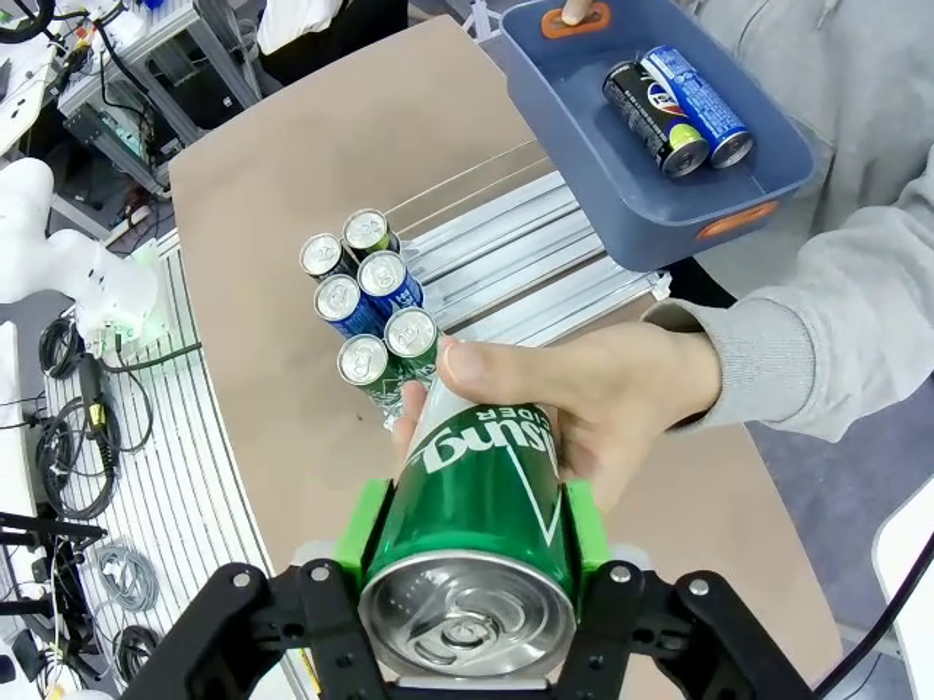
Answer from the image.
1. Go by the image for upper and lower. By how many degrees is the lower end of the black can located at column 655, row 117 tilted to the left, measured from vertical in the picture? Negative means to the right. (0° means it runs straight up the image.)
-39
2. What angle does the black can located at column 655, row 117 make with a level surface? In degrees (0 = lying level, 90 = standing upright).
1 degree
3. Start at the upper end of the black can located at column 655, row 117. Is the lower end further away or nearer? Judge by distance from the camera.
Nearer
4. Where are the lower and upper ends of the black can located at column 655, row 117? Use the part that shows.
column 695, row 168 and column 613, row 67
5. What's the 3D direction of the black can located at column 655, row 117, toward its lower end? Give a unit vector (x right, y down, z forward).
(0.40, 0.86, -0.31)
